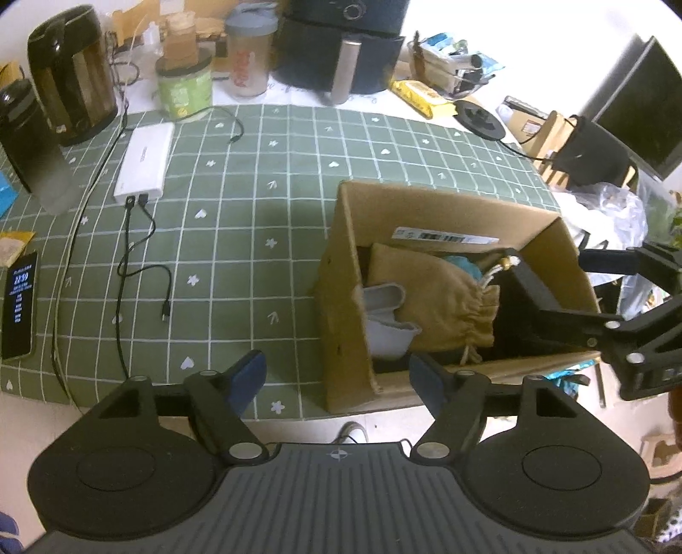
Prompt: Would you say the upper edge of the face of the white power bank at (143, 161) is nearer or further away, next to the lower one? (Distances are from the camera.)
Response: Further away.

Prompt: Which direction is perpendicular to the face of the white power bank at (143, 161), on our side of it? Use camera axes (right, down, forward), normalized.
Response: x=0.22, y=-0.45, z=-0.87

